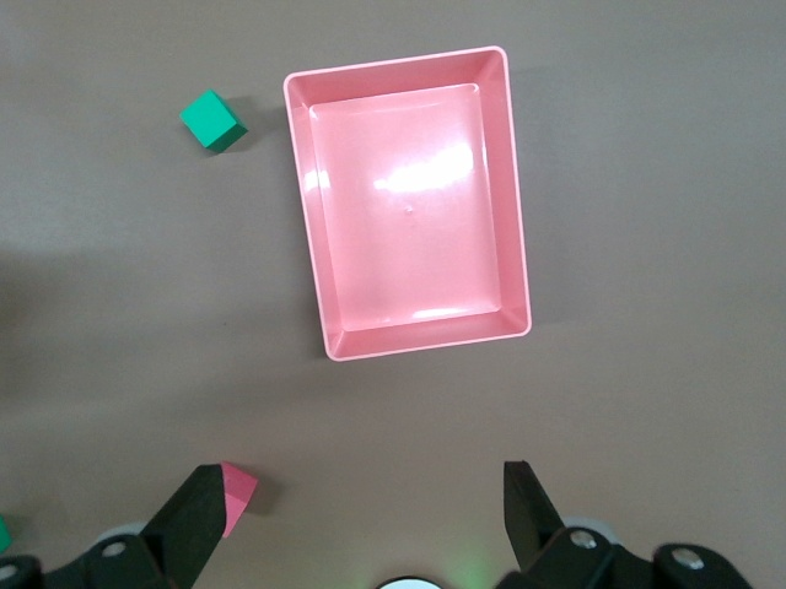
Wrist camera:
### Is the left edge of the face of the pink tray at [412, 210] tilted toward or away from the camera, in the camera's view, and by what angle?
3 degrees toward

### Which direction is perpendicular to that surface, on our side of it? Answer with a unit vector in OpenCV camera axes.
[0.01, 0.17, -0.99]

